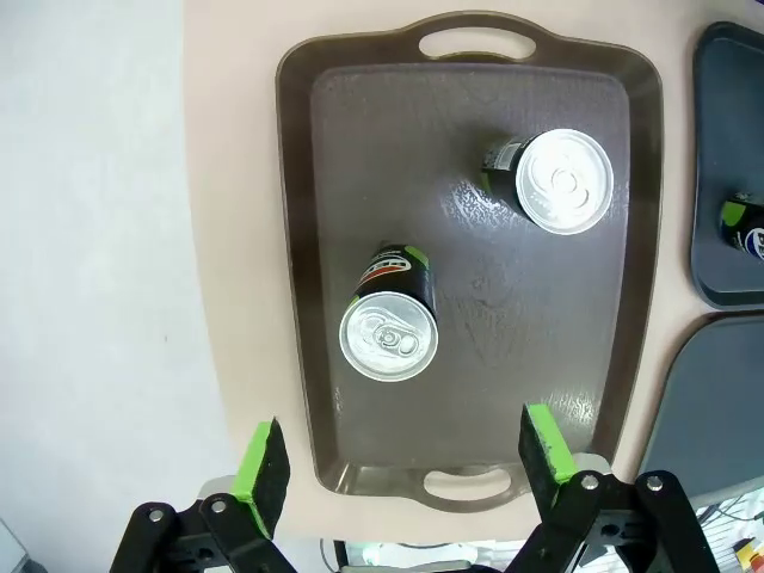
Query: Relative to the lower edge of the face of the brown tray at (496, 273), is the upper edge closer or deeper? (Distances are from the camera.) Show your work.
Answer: Normal (right, down, forward): [-0.08, 0.31, -0.95]
Result: closer
